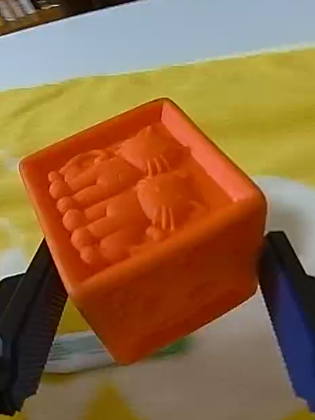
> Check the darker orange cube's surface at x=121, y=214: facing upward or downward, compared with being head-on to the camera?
up
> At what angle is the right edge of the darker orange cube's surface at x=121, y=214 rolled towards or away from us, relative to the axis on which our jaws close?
towards by 8°
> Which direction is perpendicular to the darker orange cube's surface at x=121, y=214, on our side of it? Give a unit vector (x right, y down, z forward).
x=-0.14, y=-0.62, z=-0.77
